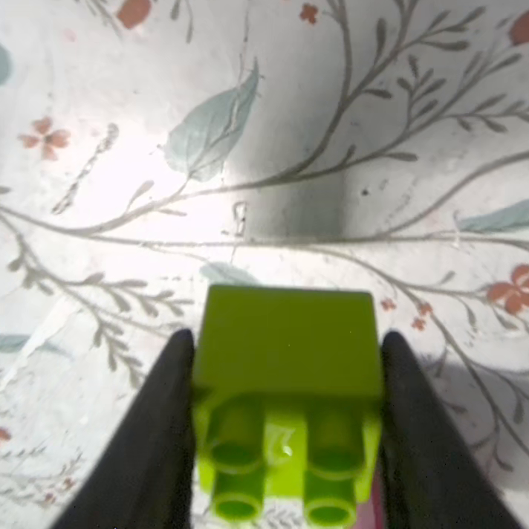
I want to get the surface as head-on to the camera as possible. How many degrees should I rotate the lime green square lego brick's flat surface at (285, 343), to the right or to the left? Turn it to the left by 2°.
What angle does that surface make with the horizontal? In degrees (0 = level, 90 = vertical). 85°.
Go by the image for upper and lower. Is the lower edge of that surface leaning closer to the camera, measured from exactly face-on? Yes.
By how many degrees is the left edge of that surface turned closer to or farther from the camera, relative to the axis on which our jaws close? Closer to the camera by 2°.
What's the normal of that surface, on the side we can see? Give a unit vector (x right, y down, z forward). [0.00, -0.69, -0.73]
